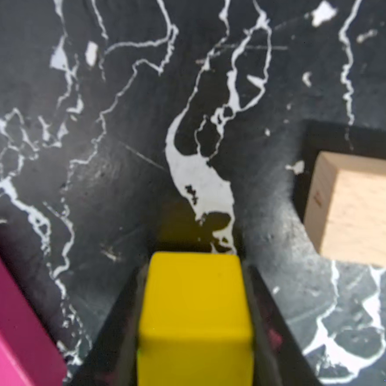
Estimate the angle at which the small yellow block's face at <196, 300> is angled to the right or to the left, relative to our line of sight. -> right by 2 deg
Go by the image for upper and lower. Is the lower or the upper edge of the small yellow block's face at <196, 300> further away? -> upper
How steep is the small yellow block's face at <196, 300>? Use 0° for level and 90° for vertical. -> 81 deg
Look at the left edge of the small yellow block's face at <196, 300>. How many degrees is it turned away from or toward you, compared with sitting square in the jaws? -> toward by 2 deg
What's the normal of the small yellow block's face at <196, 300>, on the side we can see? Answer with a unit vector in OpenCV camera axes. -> x=0.03, y=-0.81, z=-0.58
